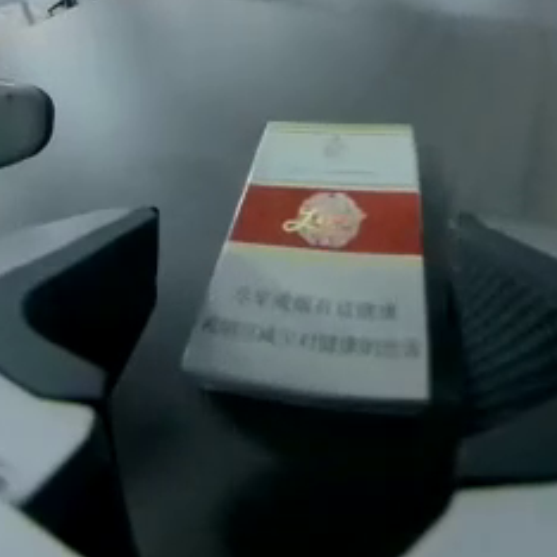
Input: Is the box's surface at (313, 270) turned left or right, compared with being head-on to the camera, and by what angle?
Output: left by 4 degrees
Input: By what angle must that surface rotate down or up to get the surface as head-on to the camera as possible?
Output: turn it down by 27 degrees
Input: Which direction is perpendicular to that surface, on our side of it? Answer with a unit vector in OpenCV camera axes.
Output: x=-0.12, y=-0.43, z=-0.89
